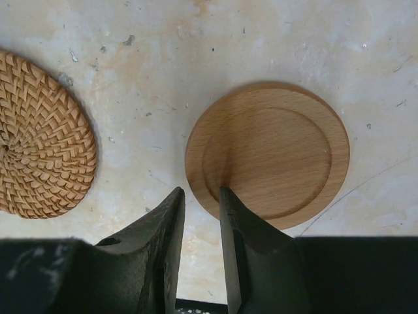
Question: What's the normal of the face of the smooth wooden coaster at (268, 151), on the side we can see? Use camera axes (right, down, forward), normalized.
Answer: x=-0.11, y=0.43, z=-0.89

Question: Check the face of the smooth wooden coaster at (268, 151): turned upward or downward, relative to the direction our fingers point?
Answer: upward

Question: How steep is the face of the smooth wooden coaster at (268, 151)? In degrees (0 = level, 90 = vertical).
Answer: 2°

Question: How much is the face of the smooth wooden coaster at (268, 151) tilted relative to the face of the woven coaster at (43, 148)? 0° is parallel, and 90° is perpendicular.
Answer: 2°

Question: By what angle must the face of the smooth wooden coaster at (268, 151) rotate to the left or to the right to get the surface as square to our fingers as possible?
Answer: turn it to the right by 8°

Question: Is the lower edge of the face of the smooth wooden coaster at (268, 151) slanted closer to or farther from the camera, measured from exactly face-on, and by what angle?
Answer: farther from the camera by 25°

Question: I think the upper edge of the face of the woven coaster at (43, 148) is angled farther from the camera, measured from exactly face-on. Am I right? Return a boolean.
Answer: false

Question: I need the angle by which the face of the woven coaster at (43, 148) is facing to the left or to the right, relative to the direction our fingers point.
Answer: to the left by 7°

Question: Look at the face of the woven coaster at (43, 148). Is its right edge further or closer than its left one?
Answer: closer

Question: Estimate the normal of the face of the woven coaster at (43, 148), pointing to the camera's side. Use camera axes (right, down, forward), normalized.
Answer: x=-0.10, y=0.42, z=-0.90

